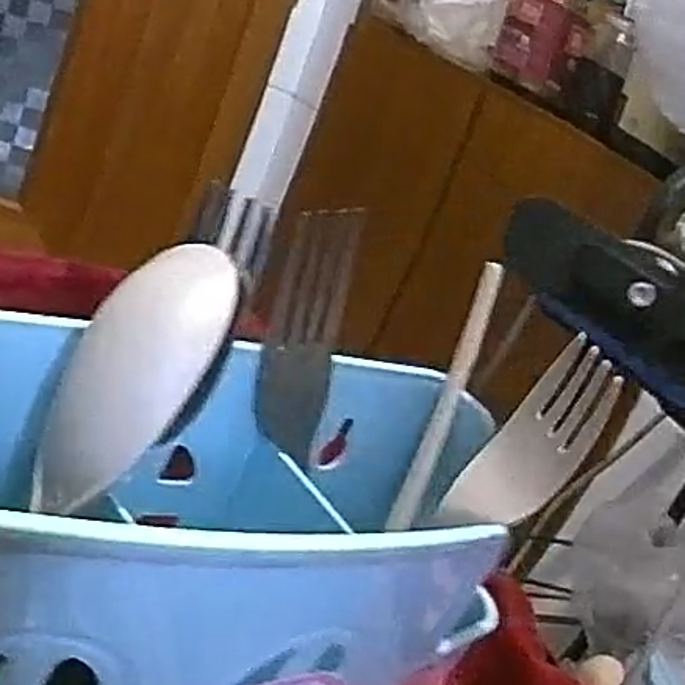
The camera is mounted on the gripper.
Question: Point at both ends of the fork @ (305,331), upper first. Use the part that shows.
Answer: (326,201) and (277,460)

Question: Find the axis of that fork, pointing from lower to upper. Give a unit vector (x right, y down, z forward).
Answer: x=0.21, y=-0.89, z=-0.39

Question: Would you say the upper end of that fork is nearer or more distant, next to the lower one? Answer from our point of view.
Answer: Nearer

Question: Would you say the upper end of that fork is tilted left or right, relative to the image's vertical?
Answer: Right

